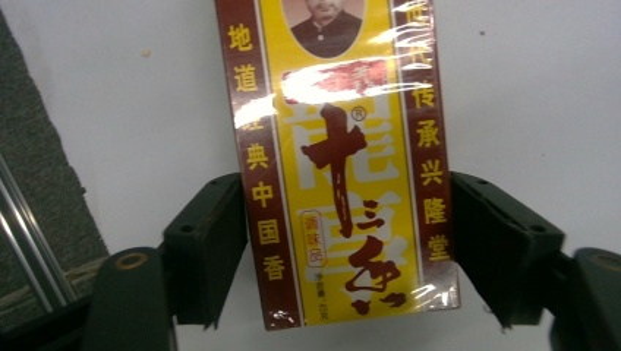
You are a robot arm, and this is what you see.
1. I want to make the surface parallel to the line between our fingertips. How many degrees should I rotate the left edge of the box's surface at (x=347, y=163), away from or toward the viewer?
turn it 1 deg toward the viewer
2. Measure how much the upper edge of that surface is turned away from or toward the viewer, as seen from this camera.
3 deg toward
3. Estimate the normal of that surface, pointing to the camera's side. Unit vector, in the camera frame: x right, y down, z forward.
(-0.02, 0.09, -1.00)
